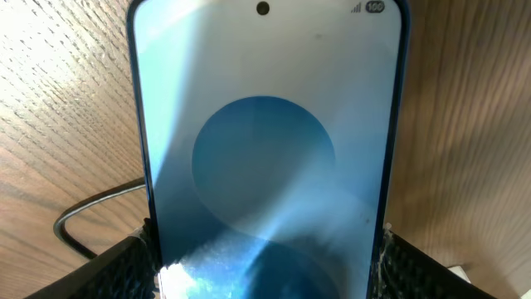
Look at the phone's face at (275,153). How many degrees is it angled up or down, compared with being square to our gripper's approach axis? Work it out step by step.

Normal (right, down, forward): x=-0.08, y=0.31, z=-0.95
Fingers: x=0.01, y=-0.44, z=0.90
Result: 8° up

